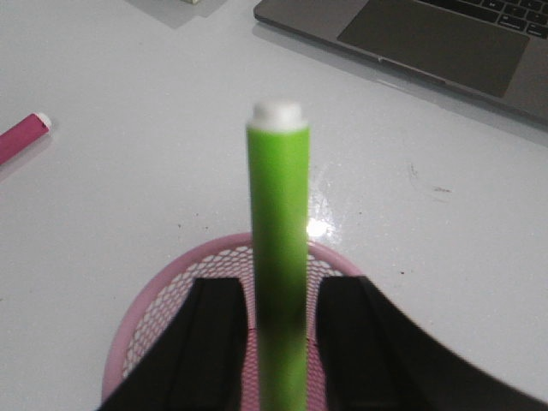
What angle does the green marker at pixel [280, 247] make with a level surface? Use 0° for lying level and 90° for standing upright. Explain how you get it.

Ends: lower [283, 410]; upper [277, 100]
Axis, upper to lower (right, down, forward): x=0.02, y=0.89, z=0.46
Up: x=-0.01, y=-0.54, z=-0.84
Result: 61°

